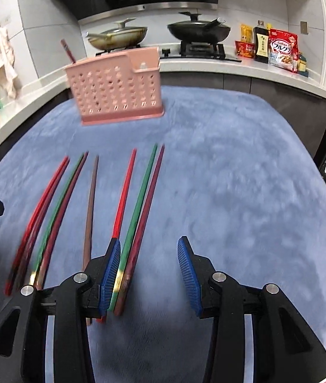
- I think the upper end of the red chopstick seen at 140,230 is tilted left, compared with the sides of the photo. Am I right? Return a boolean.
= false
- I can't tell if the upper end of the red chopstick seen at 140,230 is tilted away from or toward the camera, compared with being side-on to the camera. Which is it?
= away from the camera
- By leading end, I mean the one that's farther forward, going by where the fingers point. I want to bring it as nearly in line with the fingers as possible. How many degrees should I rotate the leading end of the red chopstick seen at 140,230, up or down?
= turn it down by 37°
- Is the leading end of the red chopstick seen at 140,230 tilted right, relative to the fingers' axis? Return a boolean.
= true
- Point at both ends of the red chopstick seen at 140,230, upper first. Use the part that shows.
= 164,144 and 116,315
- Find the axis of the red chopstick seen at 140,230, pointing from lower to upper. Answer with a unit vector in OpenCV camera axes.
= (0.17, -0.75, 0.64)
